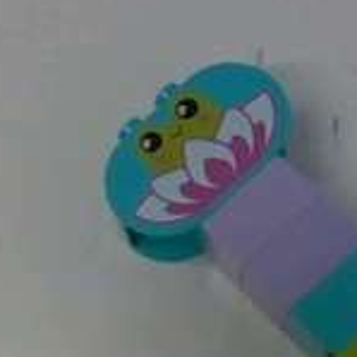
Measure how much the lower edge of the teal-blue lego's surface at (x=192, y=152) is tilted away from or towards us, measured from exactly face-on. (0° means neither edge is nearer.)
towards by 22 degrees

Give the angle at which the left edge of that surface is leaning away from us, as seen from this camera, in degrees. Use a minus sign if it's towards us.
4

